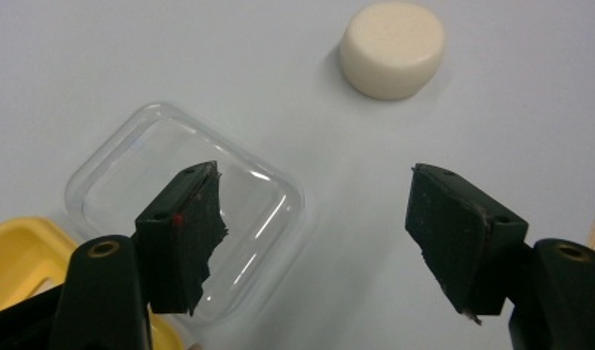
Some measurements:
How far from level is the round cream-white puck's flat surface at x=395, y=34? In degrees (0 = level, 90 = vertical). 2°.
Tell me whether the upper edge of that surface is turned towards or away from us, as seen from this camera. Away.
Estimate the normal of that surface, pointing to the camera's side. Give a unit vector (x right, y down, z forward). [-0.02, -0.38, -0.93]
